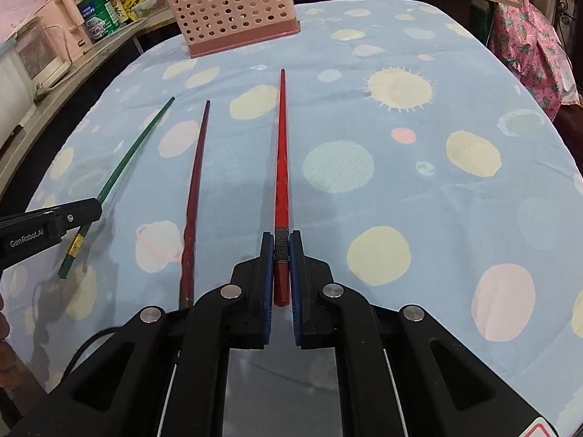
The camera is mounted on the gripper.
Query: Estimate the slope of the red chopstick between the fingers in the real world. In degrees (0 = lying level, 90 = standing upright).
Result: 9°
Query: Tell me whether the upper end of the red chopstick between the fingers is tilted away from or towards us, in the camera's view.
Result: Away
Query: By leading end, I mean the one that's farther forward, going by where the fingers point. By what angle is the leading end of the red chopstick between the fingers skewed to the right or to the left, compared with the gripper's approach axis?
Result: 0°
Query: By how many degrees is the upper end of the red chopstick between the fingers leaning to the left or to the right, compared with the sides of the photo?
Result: 0°
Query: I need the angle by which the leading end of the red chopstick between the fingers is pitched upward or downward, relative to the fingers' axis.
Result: 28° up
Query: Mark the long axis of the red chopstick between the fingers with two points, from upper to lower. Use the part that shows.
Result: (282, 69) and (281, 306)
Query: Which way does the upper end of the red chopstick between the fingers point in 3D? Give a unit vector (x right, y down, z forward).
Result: [-0.02, -0.79, 0.62]
